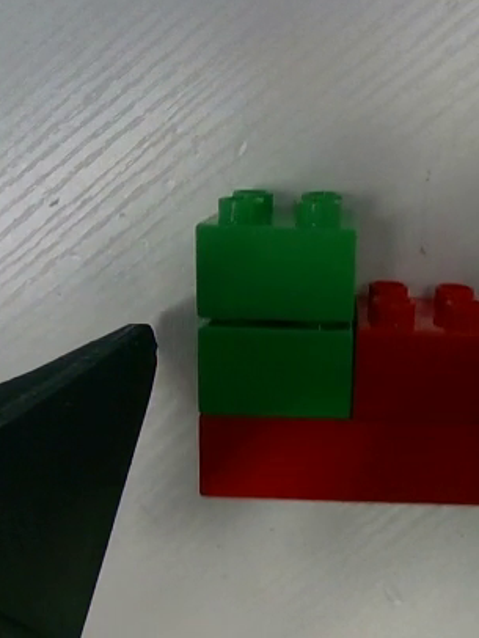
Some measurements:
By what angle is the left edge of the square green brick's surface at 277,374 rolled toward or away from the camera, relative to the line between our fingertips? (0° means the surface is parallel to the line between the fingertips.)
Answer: 1 degree toward
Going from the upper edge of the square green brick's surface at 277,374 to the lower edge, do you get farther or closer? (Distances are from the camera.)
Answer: farther
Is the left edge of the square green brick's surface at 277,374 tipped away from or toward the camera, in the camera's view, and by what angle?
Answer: 6 degrees away
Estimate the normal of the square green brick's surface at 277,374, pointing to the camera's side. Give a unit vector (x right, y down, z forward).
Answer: x=-0.16, y=0.27, z=-0.95
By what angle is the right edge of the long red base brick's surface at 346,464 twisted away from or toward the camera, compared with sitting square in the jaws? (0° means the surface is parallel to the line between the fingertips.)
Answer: 1 degree away
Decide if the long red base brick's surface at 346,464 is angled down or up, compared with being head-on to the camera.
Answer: down
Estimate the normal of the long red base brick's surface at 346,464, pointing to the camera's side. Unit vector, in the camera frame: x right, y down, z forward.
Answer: x=-0.16, y=0.27, z=-0.95
